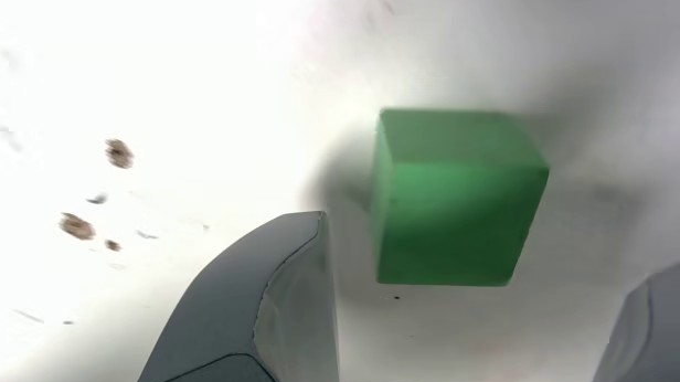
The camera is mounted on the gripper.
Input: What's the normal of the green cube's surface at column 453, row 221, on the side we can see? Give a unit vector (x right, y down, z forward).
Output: x=0.04, y=0.44, z=-0.90
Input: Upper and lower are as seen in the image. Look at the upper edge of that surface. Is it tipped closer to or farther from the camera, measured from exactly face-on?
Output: Closer.
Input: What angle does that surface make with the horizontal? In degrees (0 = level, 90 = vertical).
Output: 4 deg.
